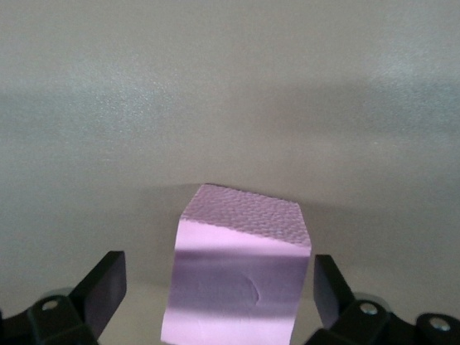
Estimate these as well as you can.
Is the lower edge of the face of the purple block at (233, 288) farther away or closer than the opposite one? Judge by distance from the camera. farther away
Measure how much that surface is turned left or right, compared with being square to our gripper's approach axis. left by 4 deg
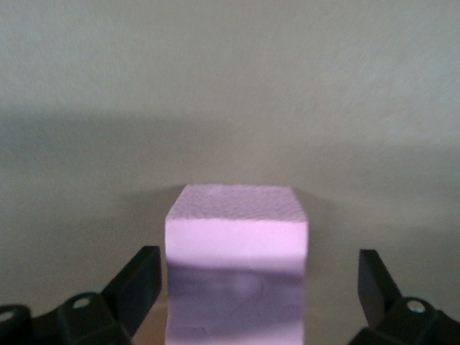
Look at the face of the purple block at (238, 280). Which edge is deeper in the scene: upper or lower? the lower edge
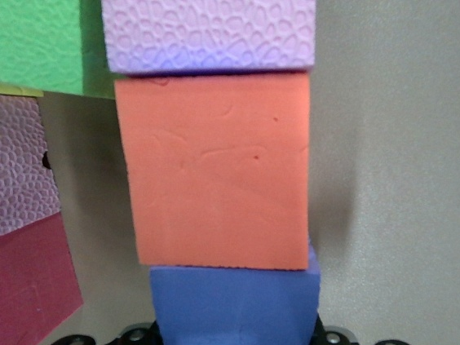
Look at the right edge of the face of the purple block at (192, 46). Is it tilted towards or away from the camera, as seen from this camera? towards the camera
